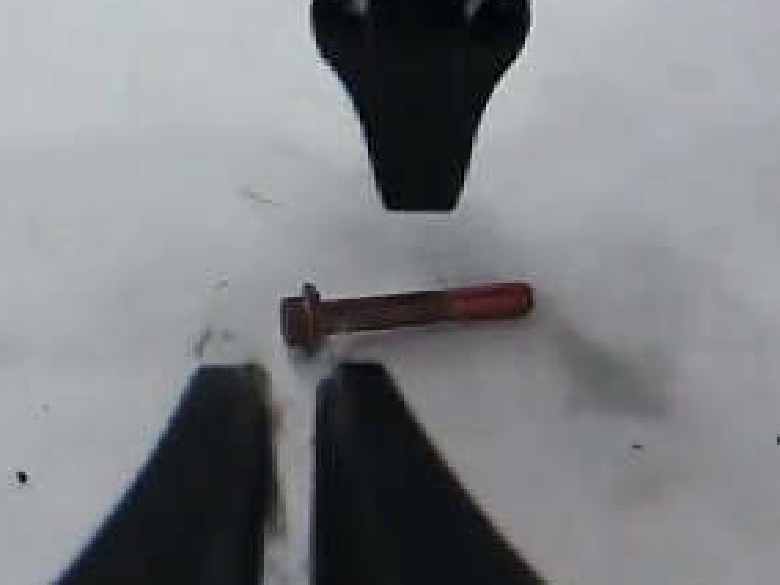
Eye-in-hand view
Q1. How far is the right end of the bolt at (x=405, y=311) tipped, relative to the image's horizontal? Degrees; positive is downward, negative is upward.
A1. -5

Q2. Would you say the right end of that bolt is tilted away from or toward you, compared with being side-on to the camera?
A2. away

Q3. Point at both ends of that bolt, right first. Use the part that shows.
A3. (x=532, y=300) and (x=280, y=321)

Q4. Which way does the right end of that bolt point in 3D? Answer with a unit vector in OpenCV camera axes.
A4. (0.99, -0.09, 0.14)

